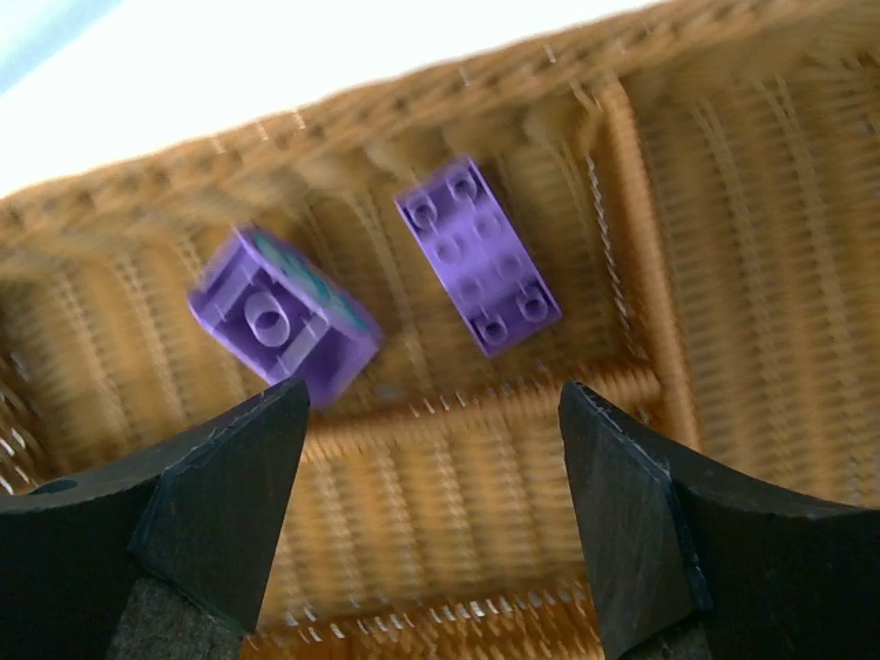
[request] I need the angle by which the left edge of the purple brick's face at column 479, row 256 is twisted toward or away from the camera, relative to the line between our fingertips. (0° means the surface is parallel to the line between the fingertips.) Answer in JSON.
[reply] {"direction": "away", "degrees": 5}
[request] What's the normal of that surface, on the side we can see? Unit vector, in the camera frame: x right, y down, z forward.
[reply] (-0.12, 0.08, -0.99)
